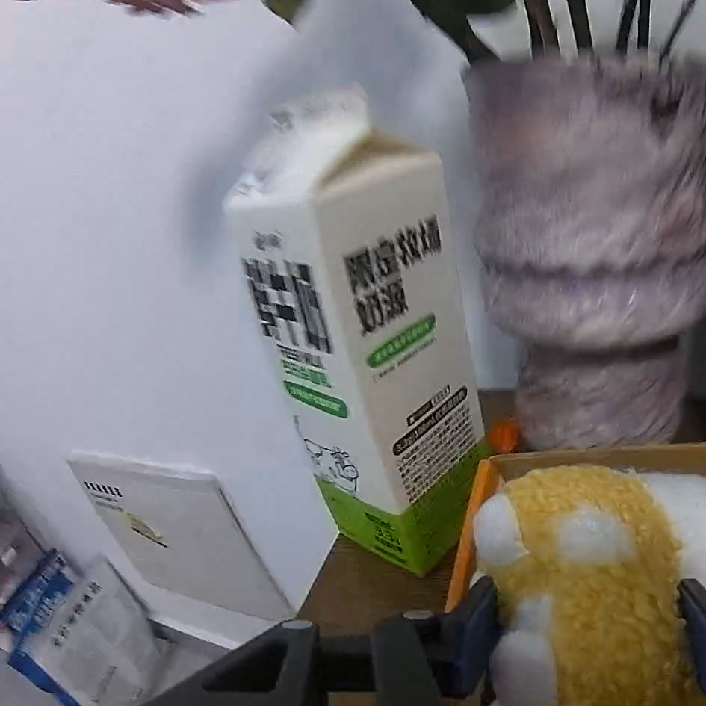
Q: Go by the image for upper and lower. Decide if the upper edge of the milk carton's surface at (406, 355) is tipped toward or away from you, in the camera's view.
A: Toward me.
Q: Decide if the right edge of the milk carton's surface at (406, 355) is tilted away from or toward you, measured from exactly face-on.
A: Away from me.
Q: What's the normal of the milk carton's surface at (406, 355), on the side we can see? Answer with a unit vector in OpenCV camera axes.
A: (0.62, 0.18, -0.76)
